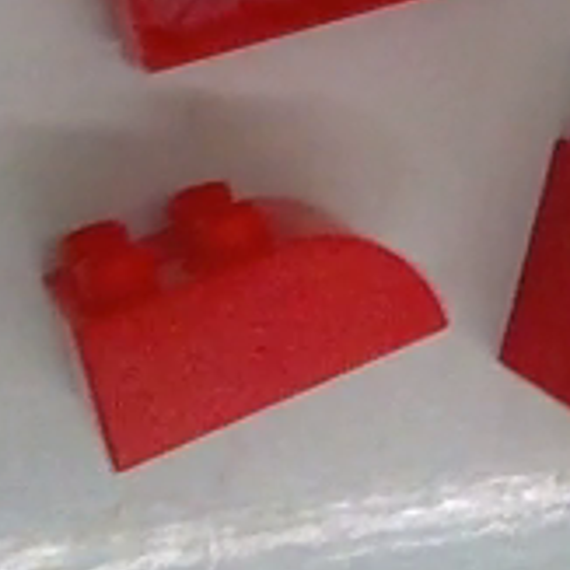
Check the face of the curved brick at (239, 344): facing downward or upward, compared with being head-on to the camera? downward
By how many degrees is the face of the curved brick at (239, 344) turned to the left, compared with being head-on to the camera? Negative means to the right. -16
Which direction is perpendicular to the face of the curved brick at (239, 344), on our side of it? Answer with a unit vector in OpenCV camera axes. x=0.30, y=0.24, z=-0.93
